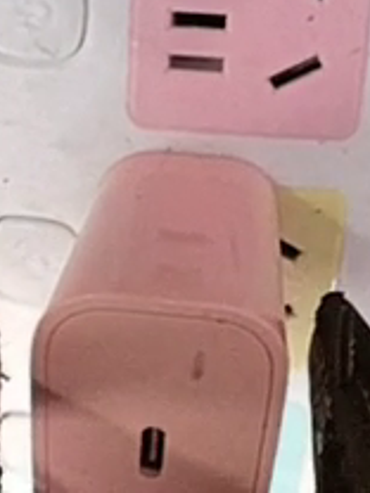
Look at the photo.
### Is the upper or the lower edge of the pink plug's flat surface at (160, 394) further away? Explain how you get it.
Normal (right, down, forward): x=-0.08, y=0.45, z=-0.89
Result: Lower

